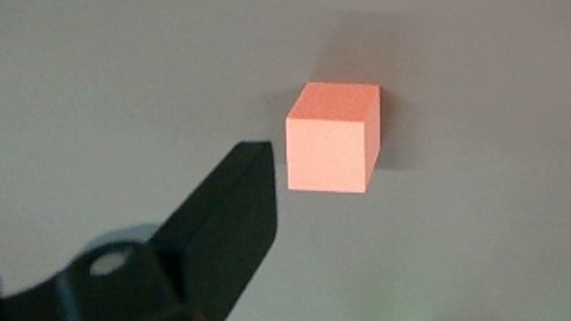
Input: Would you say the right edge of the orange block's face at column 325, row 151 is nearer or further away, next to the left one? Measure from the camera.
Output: Nearer
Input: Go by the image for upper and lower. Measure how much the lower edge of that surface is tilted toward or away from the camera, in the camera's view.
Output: Away by 32 degrees
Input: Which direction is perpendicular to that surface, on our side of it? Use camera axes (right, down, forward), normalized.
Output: x=-0.29, y=0.52, z=-0.80
